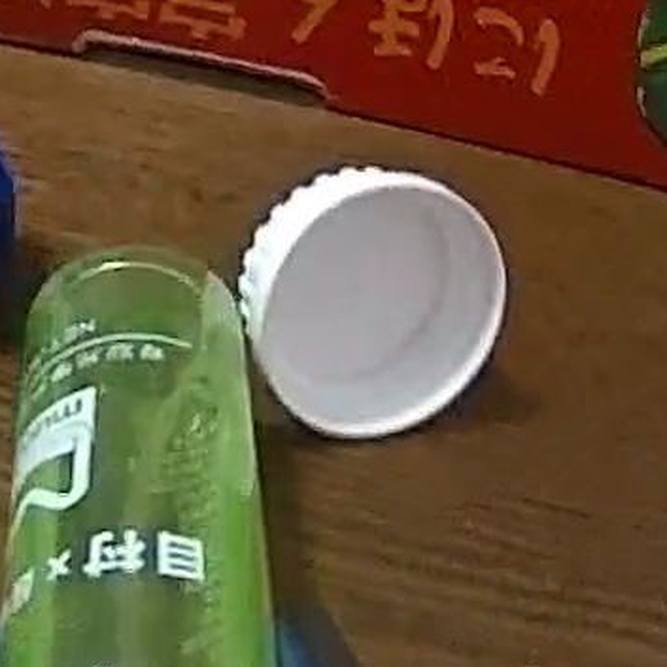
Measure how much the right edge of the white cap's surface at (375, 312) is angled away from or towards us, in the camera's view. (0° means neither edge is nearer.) 21 degrees away from us
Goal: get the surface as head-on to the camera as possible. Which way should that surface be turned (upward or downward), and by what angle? turn it 15 degrees upward
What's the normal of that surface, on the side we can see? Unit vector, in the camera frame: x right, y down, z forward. (0.32, 0.26, -0.91)
